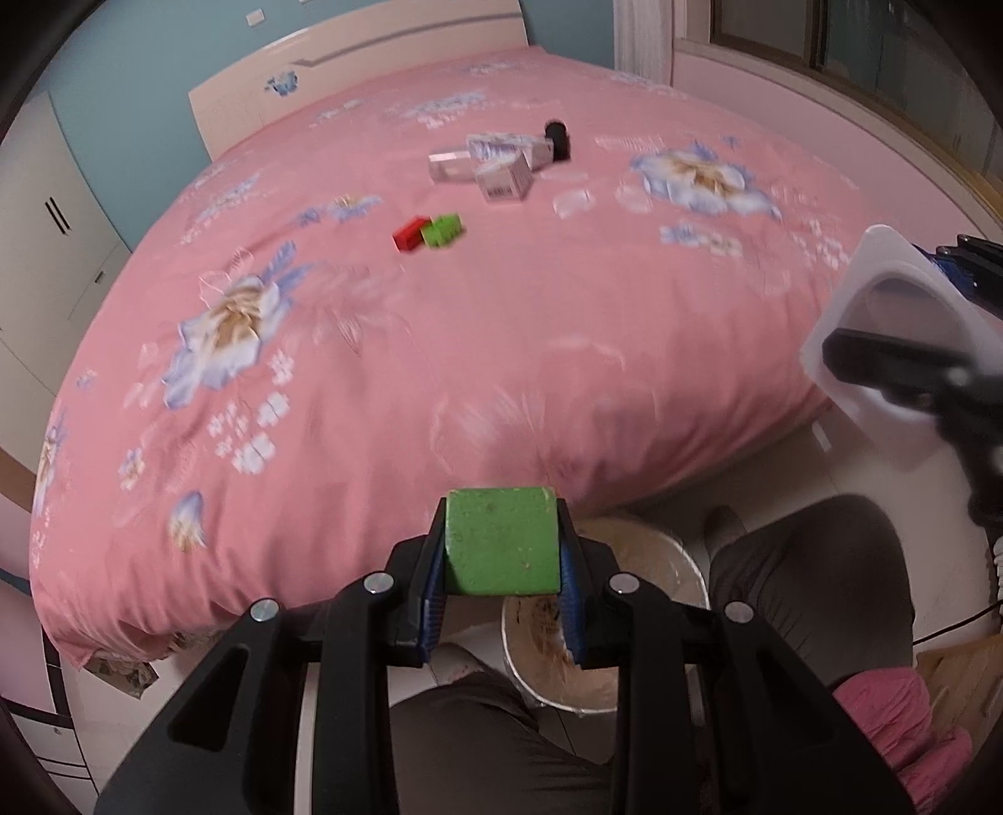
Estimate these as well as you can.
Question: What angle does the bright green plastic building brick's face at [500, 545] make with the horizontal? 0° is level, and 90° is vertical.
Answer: 9 degrees

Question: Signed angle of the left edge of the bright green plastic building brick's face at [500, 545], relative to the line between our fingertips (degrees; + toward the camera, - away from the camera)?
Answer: -2

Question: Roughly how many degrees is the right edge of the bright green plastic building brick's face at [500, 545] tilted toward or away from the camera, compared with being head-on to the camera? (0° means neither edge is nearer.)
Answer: toward by 2 degrees

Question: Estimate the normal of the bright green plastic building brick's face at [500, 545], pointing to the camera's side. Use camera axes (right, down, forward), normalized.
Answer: x=-0.03, y=-0.44, z=-0.90

